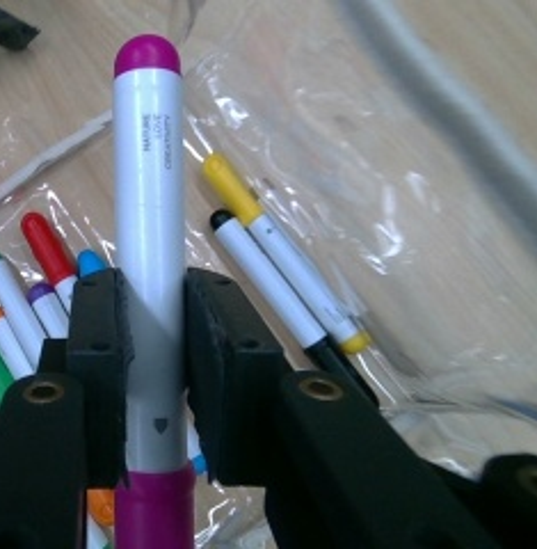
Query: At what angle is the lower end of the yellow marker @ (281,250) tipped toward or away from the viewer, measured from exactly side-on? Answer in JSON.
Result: {"direction": "toward", "degrees": 2}
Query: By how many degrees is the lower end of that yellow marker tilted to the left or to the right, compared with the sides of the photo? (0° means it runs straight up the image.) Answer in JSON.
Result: {"direction": "right", "degrees": 39}
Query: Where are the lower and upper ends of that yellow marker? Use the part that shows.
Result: (360,350) and (207,158)
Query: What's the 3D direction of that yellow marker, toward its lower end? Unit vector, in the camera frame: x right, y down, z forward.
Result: x=0.60, y=0.80, z=-0.01
